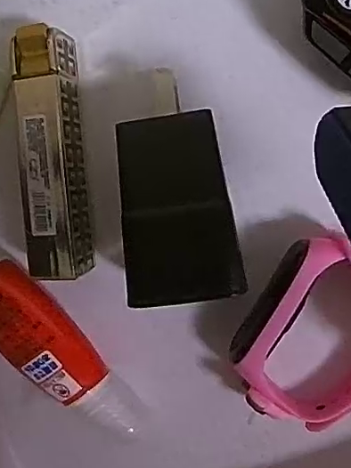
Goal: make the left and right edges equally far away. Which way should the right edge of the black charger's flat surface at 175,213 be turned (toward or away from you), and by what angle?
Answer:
turn it 5° away from me
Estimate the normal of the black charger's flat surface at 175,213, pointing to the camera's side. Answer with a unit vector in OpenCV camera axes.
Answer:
x=-0.09, y=0.04, z=-0.99
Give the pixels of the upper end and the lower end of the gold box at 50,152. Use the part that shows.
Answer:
42,22 and 62,280
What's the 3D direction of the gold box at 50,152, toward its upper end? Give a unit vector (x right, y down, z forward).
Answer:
x=-0.12, y=-0.99, z=-0.09
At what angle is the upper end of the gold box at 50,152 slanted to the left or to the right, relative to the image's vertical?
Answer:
5° left
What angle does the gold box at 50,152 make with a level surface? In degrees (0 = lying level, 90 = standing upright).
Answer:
1°
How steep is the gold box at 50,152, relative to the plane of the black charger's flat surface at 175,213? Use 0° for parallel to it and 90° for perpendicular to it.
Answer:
3°
